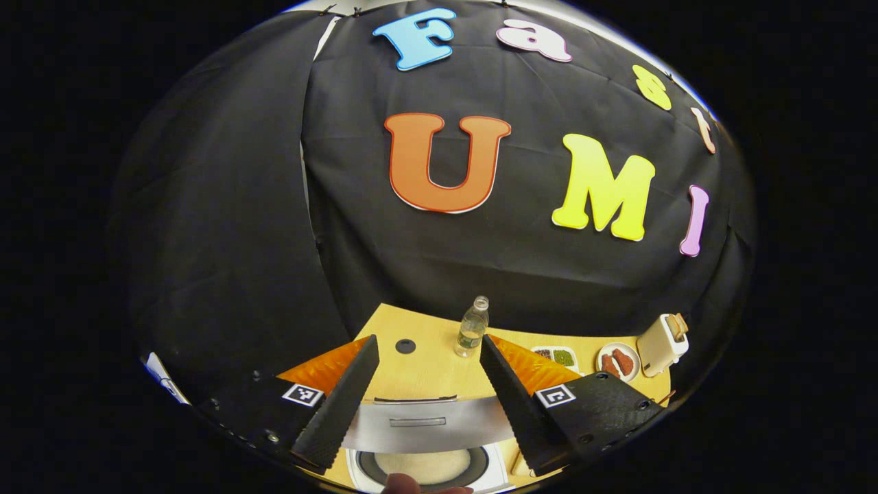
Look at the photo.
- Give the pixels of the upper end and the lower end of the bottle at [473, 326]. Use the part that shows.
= [483, 296] and [462, 356]
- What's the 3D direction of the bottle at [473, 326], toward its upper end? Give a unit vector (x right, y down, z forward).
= x=0.13, y=-0.94, z=-0.32
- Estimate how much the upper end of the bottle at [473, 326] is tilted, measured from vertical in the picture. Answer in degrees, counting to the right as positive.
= 19
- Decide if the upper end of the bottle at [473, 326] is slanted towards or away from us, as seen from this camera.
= towards
